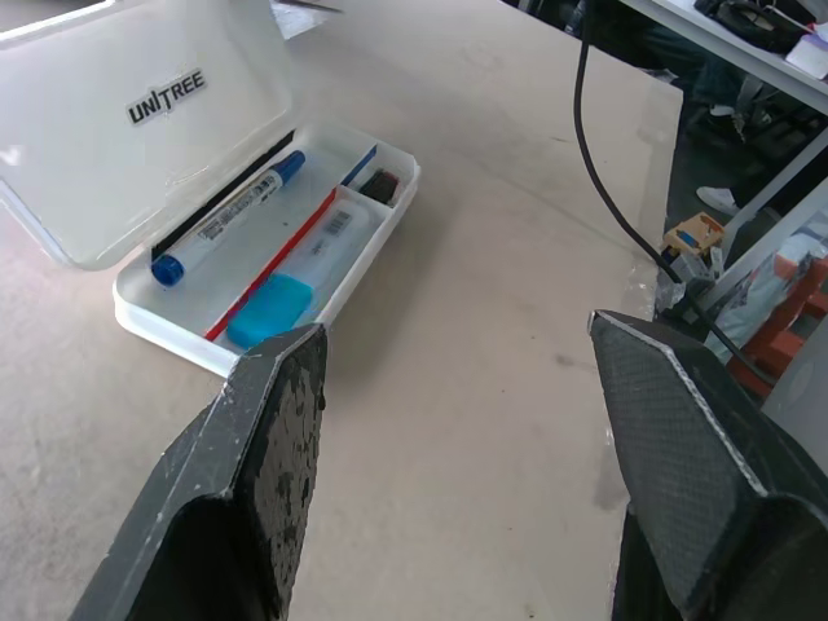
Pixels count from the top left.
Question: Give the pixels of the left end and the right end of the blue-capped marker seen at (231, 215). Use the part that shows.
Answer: (157, 280) and (302, 153)

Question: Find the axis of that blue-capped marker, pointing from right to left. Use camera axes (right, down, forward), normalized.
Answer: [-0.34, 0.64, -0.69]

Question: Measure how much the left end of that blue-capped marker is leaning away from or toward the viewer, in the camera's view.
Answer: Toward by 41 degrees.

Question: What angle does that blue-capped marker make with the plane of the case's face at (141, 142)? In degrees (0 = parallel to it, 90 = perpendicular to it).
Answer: 5 degrees.

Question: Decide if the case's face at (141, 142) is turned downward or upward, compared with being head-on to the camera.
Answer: Up.

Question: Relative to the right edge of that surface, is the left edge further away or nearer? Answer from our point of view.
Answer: Nearer.

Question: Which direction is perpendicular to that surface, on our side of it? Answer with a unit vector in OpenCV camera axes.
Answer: [0.89, -0.15, -0.44]

